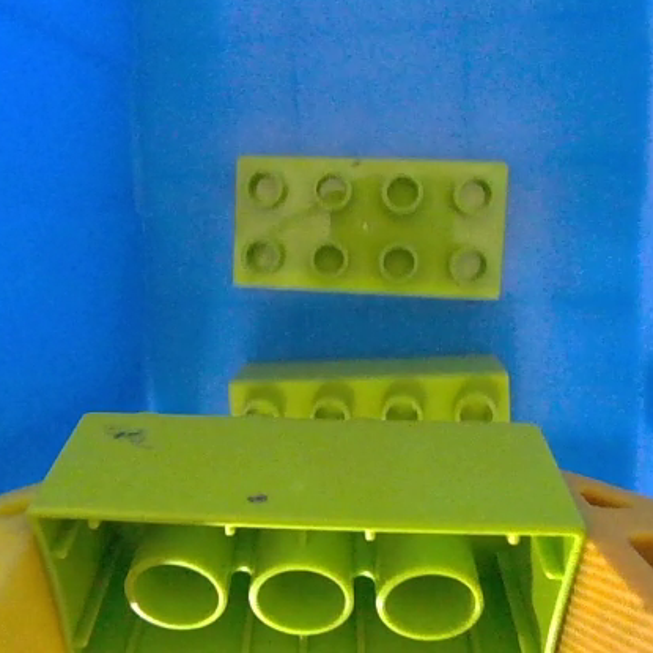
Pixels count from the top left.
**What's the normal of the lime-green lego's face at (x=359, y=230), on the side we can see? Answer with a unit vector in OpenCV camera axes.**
x=-0.09, y=0.17, z=-0.98

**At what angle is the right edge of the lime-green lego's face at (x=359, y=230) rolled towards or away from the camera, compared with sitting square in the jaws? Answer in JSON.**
{"direction": "towards", "degrees": 7}

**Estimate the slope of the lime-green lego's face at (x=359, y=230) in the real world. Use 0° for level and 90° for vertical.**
1 deg

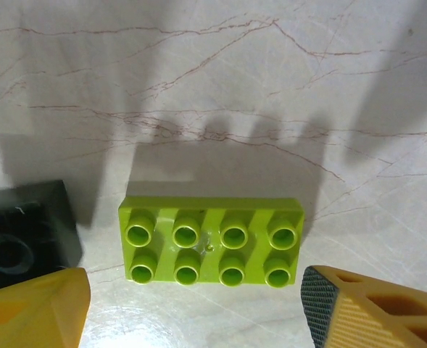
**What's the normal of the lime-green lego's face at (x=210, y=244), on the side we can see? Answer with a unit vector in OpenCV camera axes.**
x=0.01, y=0.31, z=-0.95

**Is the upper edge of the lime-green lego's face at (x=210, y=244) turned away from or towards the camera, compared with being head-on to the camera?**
towards

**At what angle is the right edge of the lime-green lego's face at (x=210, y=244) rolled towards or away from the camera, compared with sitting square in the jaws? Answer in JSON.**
{"direction": "towards", "degrees": 3}

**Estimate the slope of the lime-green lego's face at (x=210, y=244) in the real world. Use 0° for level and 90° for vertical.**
2 deg

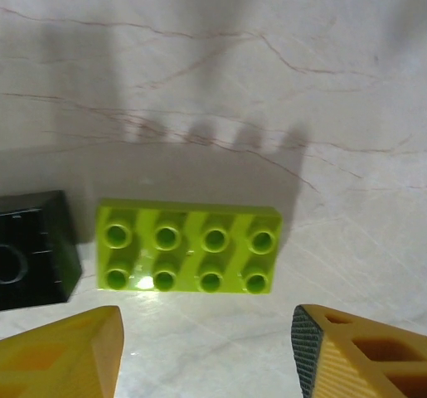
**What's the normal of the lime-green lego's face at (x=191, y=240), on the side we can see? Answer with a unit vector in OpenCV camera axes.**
x=0.11, y=0.25, z=-0.96

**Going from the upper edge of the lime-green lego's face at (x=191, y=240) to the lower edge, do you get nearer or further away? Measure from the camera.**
further away

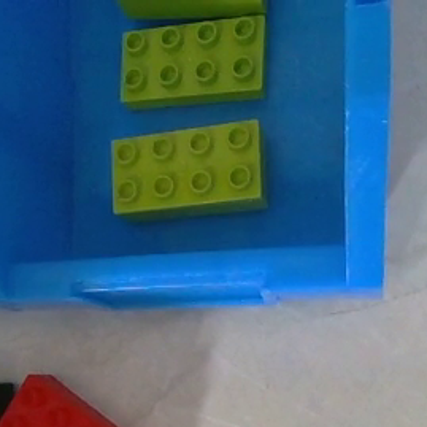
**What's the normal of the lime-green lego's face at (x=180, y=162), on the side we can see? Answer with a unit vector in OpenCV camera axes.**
x=-0.24, y=-0.26, z=-0.94

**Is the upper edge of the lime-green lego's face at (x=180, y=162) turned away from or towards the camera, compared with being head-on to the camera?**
away

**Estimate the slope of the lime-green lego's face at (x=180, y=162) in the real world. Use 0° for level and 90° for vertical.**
0 deg

